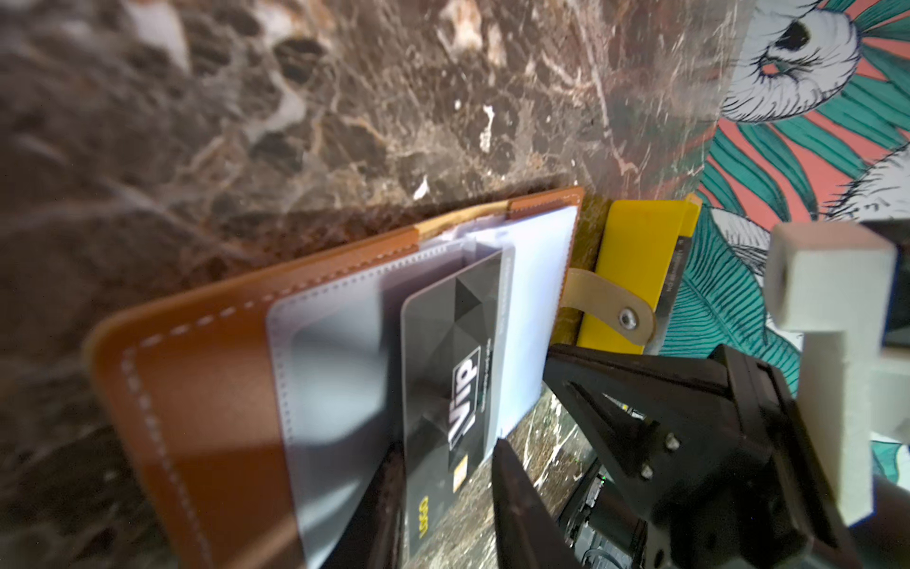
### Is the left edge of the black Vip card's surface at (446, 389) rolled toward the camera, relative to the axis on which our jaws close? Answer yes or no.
yes

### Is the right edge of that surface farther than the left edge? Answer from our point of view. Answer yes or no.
yes

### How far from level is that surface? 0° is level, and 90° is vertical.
4°

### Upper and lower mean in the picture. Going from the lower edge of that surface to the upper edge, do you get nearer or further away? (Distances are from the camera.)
nearer

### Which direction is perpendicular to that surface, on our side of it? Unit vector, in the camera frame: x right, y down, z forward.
x=0.79, y=0.27, z=-0.56

